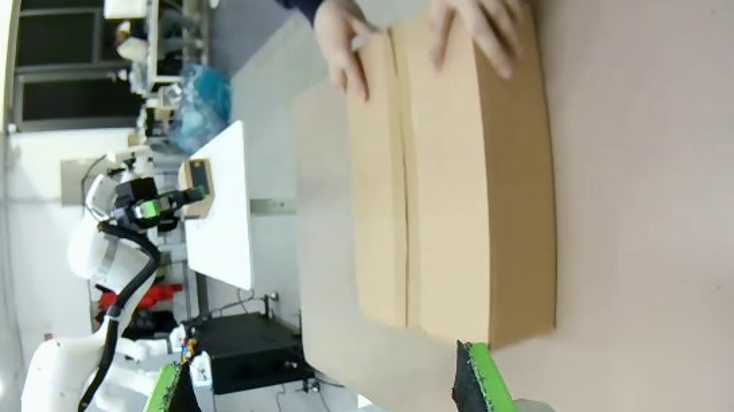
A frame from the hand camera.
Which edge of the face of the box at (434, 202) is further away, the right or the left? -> Left
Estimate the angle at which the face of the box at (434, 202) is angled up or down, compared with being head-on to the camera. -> Down by 3°
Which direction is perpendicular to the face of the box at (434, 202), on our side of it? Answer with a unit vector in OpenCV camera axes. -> x=-0.86, y=0.04, z=-0.51
